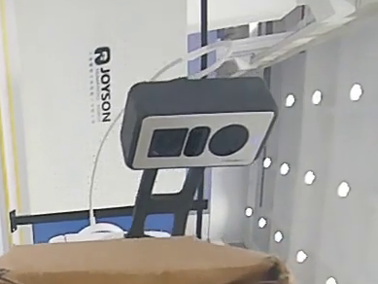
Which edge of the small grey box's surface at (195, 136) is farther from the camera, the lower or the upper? Lower.
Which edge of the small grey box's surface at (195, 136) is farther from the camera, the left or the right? Right.
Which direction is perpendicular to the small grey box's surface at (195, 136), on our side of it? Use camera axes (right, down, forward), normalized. (0.22, 0.53, -0.82)
